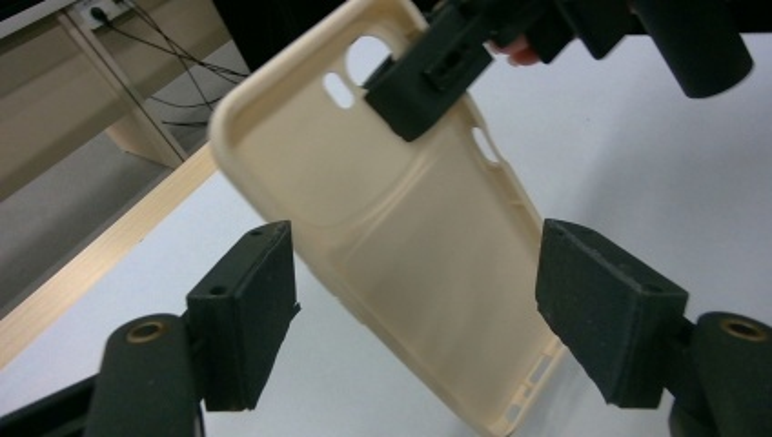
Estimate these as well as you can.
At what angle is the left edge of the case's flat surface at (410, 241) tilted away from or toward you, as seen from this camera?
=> toward by 33 deg
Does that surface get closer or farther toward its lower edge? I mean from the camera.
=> farther
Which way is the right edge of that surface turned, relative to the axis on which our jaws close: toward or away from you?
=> away
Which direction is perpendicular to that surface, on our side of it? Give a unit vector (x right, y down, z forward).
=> x=0.49, y=0.07, z=-0.87
